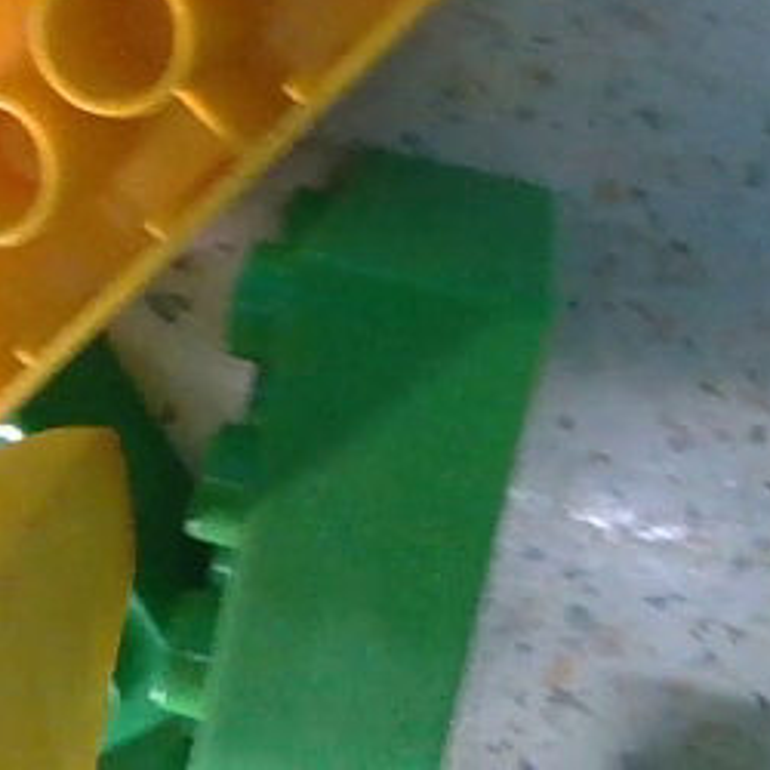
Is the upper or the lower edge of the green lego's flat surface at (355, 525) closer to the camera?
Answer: the upper edge
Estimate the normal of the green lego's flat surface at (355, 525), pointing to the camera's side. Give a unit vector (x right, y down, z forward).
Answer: x=-0.13, y=0.42, z=-0.90
